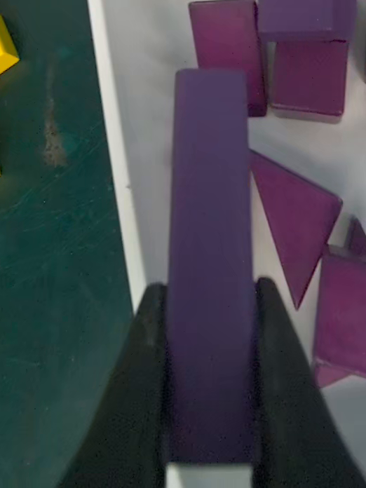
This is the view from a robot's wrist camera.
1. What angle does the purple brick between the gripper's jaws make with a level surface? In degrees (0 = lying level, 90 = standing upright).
6 degrees
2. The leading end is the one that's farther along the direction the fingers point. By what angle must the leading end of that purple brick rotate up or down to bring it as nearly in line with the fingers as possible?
turn it down by 40 degrees
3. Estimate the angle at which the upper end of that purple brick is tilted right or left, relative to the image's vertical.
0 degrees
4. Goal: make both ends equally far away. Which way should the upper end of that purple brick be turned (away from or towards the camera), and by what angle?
turn it towards the camera by 2 degrees
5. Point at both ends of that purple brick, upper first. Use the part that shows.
210,68 and 212,464
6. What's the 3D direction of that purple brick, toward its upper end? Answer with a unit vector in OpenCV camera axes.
x=0.01, y=-1.00, z=0.03
